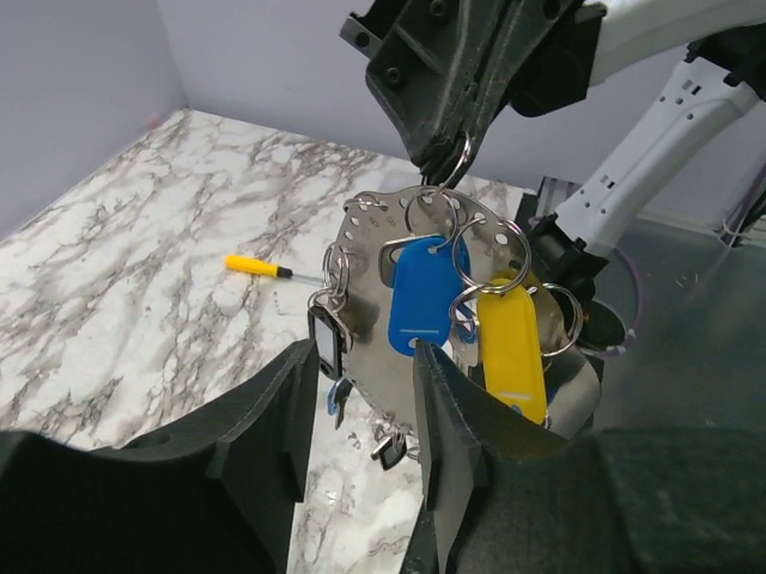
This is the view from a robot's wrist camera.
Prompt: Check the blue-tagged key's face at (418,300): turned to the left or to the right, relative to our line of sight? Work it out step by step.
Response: Normal (right, down, forward): x=-0.21, y=0.35, z=-0.91
Result: left

